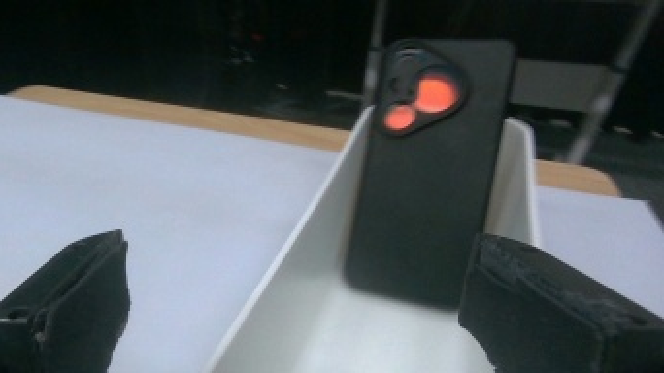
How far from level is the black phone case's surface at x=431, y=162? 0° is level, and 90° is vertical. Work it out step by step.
Normal (right, down, forward): (-0.11, -0.14, -0.98)
Up: (0.08, -0.85, -0.52)
Result: 52°
